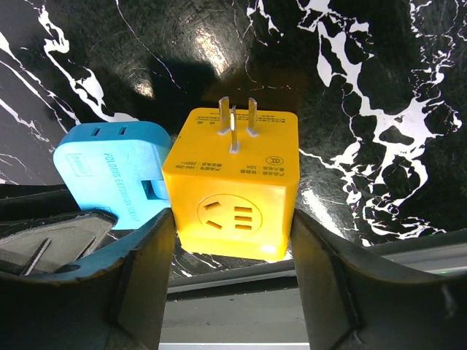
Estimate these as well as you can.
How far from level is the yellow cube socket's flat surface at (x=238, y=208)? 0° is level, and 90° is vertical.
4°
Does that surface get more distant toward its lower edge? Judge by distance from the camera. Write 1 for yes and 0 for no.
1
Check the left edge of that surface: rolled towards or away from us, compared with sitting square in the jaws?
away
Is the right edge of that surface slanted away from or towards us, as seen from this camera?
towards
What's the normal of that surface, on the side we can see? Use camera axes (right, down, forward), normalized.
x=-0.18, y=0.60, z=-0.78
